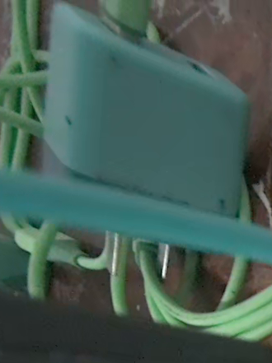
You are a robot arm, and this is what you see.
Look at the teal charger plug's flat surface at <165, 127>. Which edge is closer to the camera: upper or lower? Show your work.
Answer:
Normal (right, down, forward): (0.25, 0.29, -0.92)
Result: The upper edge.
